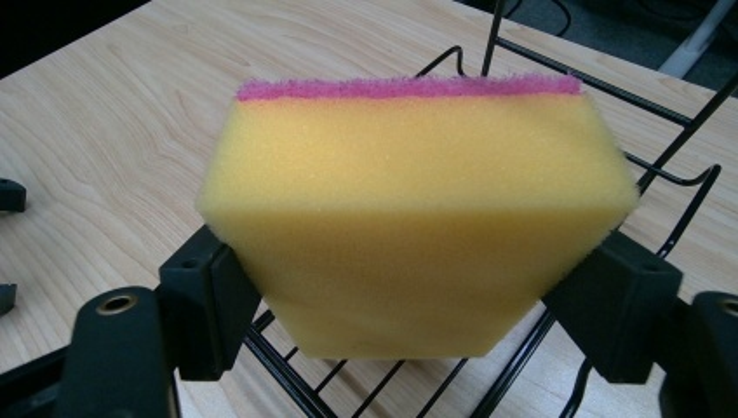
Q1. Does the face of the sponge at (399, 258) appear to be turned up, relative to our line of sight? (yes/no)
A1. No

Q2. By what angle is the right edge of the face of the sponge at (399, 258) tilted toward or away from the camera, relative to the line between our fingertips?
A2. Toward the camera by 1°

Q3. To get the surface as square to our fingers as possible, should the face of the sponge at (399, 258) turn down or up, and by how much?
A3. Turn it up by 38°

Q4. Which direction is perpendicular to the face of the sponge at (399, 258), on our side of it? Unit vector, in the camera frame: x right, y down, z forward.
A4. [-0.02, 0.83, -0.56]

